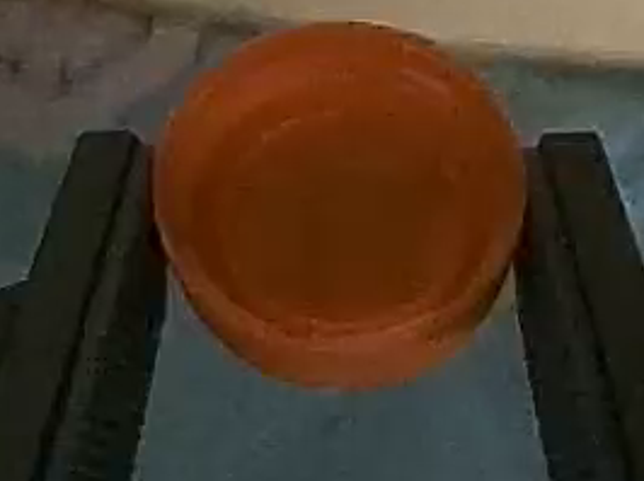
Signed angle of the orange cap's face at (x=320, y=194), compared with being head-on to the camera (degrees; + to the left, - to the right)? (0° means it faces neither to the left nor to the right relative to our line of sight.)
5

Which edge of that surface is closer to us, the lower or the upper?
Lower

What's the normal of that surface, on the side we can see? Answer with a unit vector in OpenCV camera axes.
(-0.08, -0.32, -0.95)

